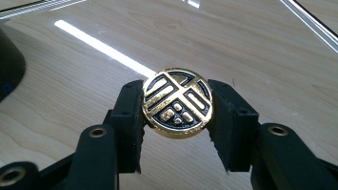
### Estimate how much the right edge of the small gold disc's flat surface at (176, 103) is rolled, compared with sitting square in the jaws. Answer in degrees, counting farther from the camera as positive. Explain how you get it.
Normal (right, down, forward): x=-0.03, y=-0.51, z=-0.86
Line between the fingertips: x=1.00, y=0.00, z=0.07
Result: -5

